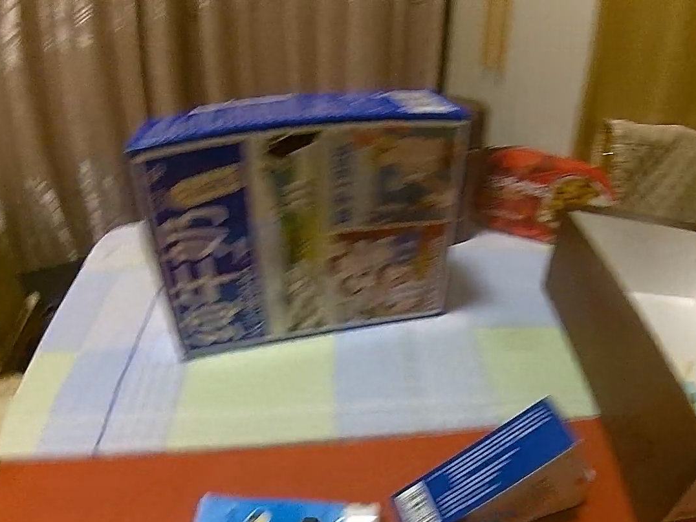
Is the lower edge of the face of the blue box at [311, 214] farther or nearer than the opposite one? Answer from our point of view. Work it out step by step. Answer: Normal (right, down, forward): x=0.23, y=0.51, z=-0.83
Result: Farther
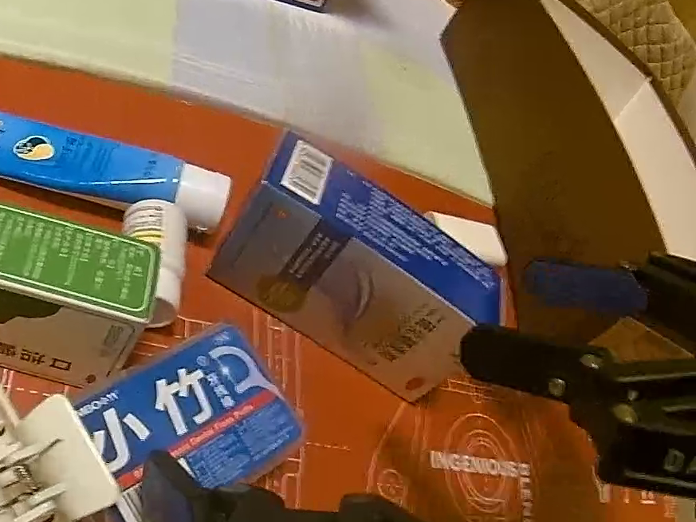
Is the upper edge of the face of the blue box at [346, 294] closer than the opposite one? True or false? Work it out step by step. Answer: Normal (right, down, forward): x=-0.18, y=0.65, z=-0.74
Result: True
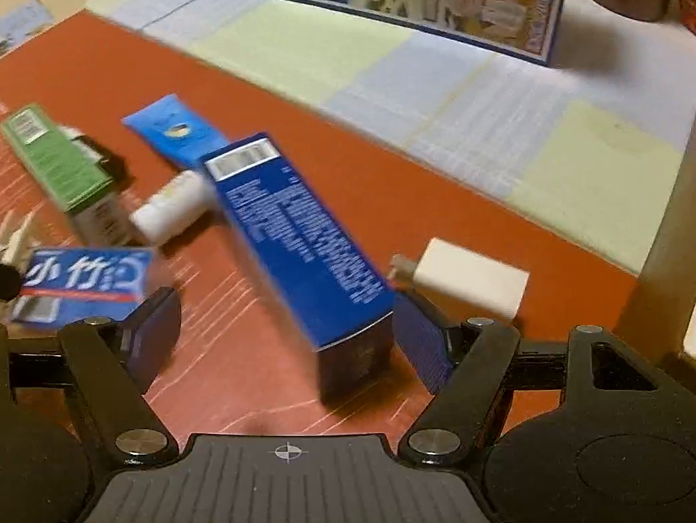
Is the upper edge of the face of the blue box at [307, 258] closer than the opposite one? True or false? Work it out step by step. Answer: Normal (right, down, forward): x=0.03, y=-0.49, z=-0.87
Result: False
